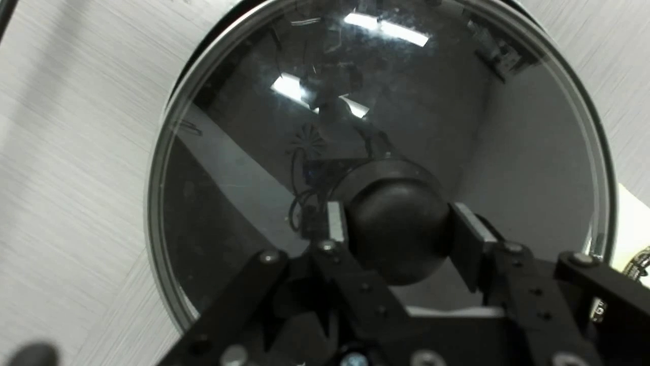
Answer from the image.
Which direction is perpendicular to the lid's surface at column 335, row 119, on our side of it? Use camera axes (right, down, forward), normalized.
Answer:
[0.01, 0.13, -0.99]
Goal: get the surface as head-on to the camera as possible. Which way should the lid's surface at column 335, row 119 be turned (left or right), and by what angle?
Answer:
Turn it left by 2°.
